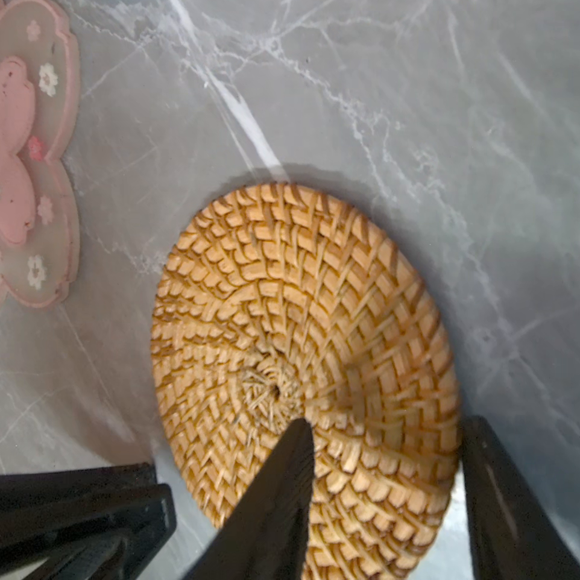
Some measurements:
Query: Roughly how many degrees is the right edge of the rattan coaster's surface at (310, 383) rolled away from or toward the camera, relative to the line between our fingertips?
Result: 25 degrees toward
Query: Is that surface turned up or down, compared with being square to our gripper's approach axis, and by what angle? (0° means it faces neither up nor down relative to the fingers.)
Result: 24 degrees up
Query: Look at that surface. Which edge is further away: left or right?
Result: left
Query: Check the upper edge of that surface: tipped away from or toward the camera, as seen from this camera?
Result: toward
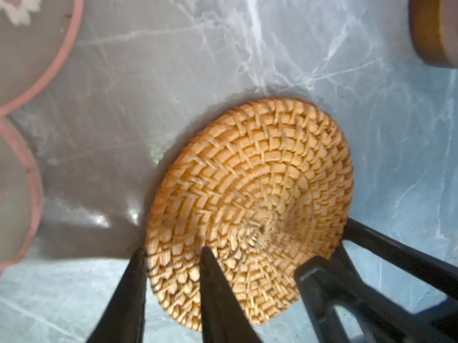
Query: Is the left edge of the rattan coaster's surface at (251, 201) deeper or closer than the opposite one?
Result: closer
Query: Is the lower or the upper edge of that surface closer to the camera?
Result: upper
